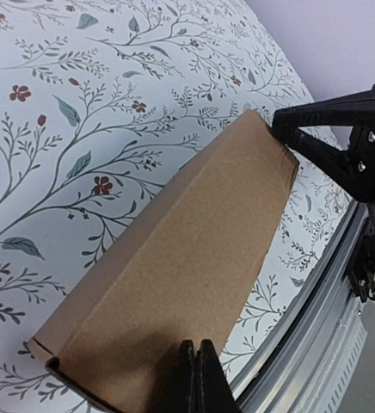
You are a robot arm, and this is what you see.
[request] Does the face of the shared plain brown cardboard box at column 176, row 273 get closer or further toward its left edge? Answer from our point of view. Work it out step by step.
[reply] Normal (right, down, forward): x=0.55, y=-0.36, z=-0.75
Result: Closer.
